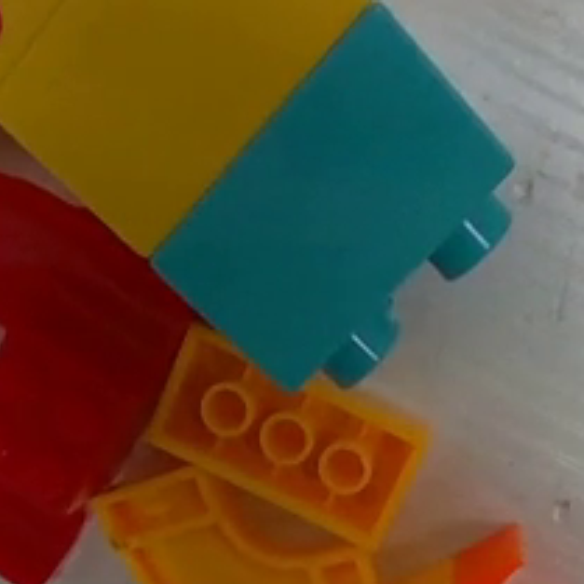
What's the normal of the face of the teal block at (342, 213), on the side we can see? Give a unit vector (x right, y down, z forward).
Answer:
[-0.02, 0.18, -0.98]
